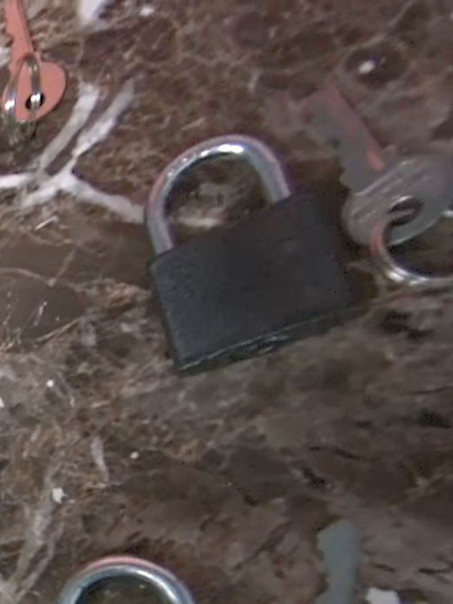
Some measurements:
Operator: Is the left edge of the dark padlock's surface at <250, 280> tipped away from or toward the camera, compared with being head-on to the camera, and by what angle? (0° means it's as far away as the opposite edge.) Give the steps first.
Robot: Normal (right, down, forward): [0.02, -0.33, -0.94]
Result: 2° toward
